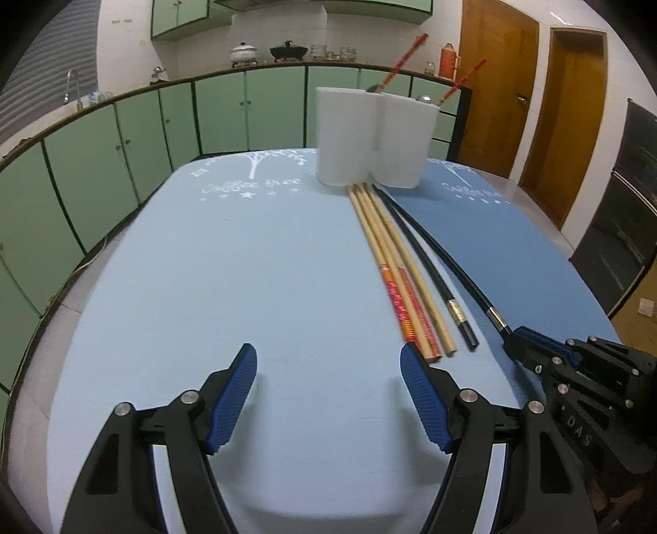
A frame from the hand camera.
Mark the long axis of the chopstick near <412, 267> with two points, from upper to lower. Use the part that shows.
<365, 185> and <452, 353>
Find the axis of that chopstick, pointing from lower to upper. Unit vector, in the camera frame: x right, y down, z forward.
x=-0.13, y=-0.68, z=0.73
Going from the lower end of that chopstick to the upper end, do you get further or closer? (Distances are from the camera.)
further
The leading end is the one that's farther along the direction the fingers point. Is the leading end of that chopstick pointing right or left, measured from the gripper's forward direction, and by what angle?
8° left
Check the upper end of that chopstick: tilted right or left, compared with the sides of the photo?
left
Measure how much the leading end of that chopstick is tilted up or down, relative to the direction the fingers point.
30° up
